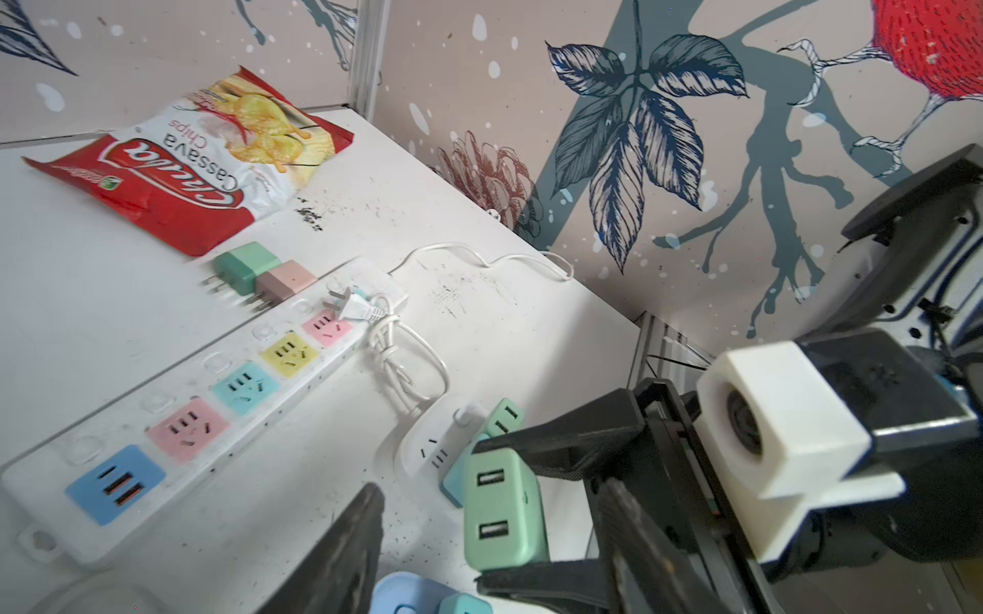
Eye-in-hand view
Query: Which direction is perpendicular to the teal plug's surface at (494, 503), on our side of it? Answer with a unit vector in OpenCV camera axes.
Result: x=-0.29, y=-0.63, z=-0.72
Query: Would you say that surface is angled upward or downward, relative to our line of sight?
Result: Upward.
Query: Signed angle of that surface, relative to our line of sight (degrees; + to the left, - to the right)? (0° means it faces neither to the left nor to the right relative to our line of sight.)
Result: 17
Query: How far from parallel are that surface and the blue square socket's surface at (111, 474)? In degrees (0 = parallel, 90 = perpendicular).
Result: 41°.
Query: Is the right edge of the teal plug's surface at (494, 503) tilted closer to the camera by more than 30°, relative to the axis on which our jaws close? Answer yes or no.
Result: No.
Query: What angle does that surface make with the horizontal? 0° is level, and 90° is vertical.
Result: 40°.
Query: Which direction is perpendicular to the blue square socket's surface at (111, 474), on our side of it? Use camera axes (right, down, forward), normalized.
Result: x=0.41, y=-0.64, z=-0.65
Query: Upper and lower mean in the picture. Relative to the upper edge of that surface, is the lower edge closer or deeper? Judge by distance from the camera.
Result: Closer.
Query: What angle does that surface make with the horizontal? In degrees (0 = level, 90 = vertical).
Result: 1°.
